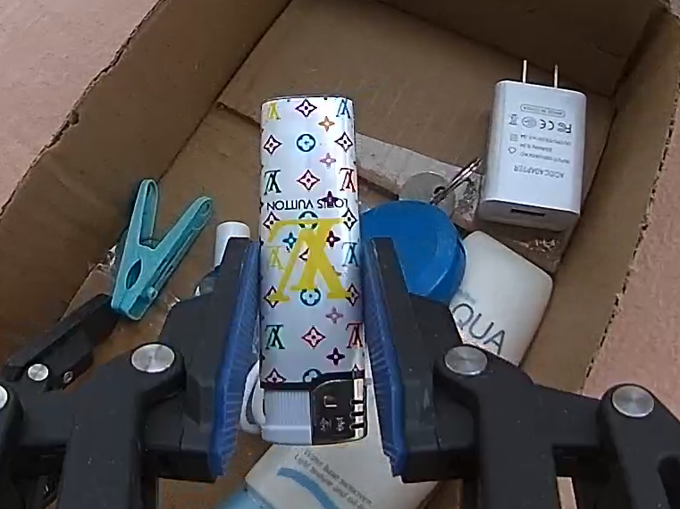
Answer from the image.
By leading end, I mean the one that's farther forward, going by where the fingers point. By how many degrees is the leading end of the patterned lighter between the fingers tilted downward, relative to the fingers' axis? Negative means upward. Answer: -52
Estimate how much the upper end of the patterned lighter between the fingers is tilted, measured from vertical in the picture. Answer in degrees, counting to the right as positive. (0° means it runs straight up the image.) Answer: -2
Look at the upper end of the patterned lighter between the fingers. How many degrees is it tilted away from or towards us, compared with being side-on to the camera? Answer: 7° away from us
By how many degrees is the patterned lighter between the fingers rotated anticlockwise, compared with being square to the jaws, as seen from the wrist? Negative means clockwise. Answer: 2
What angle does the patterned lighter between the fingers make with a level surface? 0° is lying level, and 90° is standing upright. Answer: 5°
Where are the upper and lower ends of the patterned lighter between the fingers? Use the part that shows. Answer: (304, 97) and (314, 444)
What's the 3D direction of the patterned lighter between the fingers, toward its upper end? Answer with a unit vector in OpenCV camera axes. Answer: (-0.04, -0.99, 0.14)
